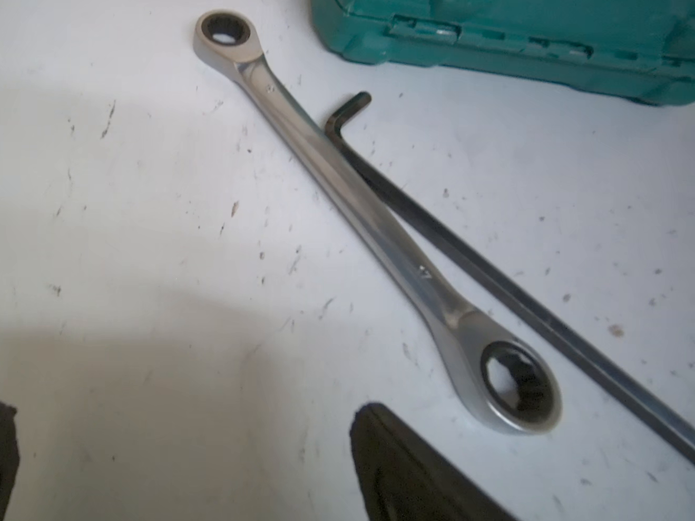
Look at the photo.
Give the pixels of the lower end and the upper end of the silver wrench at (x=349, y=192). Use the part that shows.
(x=541, y=433) and (x=204, y=12)
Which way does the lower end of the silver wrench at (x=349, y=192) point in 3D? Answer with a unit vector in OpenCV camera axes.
(0.58, 0.81, -0.07)
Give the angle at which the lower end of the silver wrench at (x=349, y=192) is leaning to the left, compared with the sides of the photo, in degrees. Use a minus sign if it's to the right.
-39
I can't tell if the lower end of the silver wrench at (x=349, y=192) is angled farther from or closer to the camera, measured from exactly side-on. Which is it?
closer to the camera
